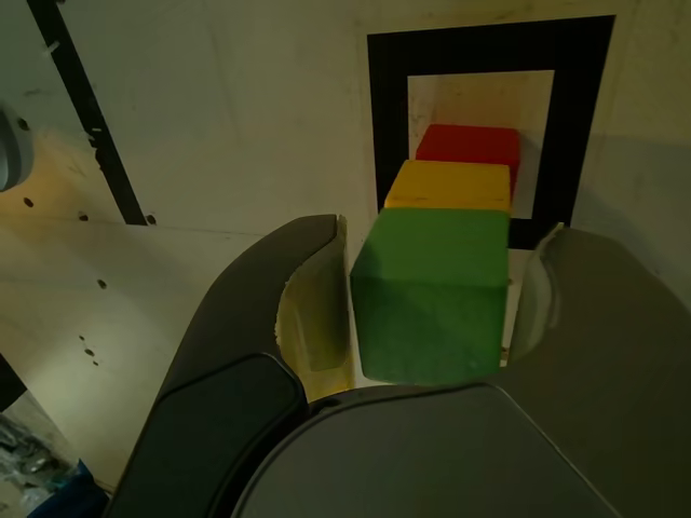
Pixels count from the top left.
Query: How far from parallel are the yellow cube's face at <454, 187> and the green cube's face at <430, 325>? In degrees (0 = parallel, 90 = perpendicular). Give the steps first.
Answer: Normal (right, down, forward): [-0.07, -0.82, -0.57]
Other normal: [-0.25, 0.43, -0.87]
Result: 81°
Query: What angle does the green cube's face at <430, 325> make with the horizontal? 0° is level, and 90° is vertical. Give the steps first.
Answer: Normal (right, down, forward): [-0.25, 0.43, -0.87]
Up: [-0.30, 0.54, -0.78]
Result: 8°
